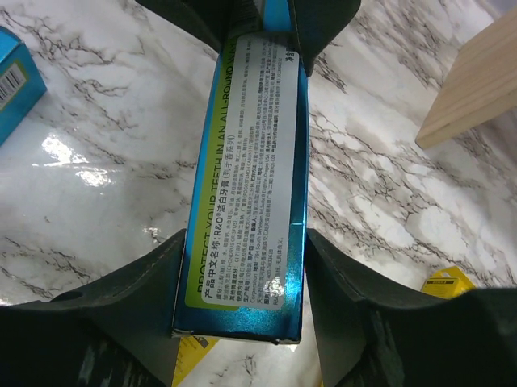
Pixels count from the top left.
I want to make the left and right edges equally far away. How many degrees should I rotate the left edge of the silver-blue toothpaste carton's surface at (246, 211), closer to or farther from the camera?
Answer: Turn it closer to the camera by 6°
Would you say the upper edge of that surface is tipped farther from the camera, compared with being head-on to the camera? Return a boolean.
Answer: True
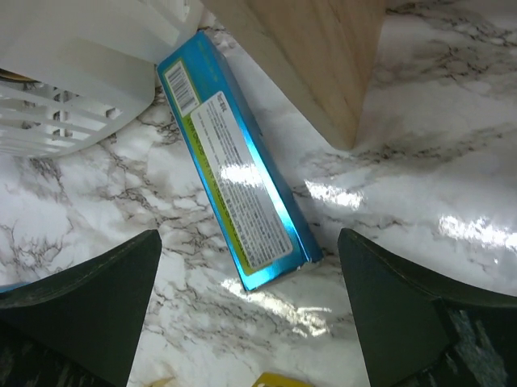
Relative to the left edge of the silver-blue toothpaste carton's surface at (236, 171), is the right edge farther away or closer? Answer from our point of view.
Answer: Closer
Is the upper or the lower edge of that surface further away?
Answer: Upper
